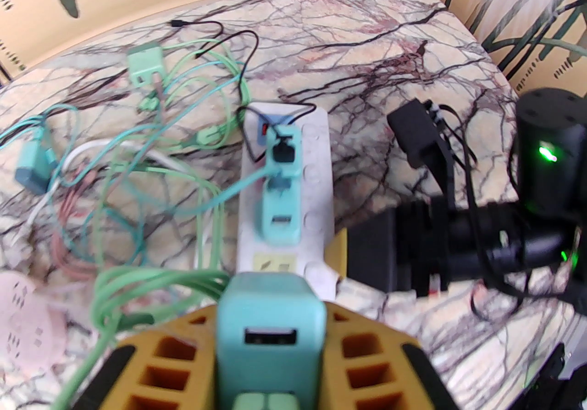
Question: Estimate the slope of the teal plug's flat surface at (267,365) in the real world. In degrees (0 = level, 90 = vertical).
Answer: 12 degrees

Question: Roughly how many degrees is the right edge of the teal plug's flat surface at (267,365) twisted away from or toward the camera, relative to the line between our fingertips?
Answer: toward by 3 degrees

